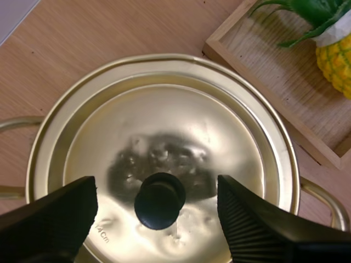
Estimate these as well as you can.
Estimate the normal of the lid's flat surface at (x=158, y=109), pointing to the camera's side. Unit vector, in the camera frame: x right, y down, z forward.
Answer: x=-0.02, y=0.01, z=-1.00
